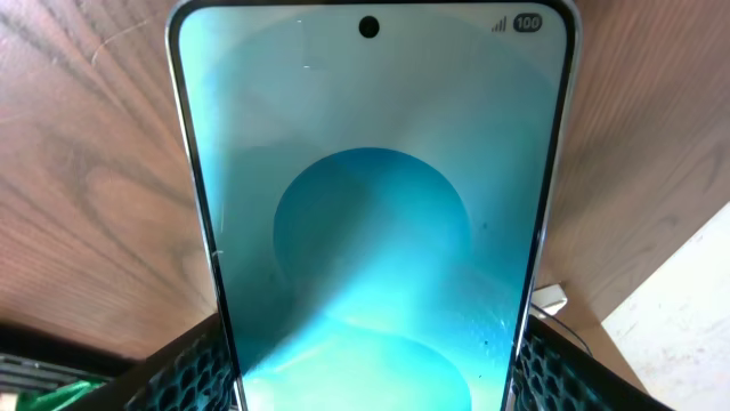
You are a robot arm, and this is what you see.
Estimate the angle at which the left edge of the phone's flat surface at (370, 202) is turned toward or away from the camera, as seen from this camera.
2° away.

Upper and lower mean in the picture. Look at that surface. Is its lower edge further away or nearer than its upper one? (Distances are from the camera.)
Further away.

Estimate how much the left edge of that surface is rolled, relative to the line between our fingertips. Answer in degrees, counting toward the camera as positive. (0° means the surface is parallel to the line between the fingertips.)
-2

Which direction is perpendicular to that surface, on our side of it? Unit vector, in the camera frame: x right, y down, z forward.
x=-0.05, y=0.38, z=-0.92

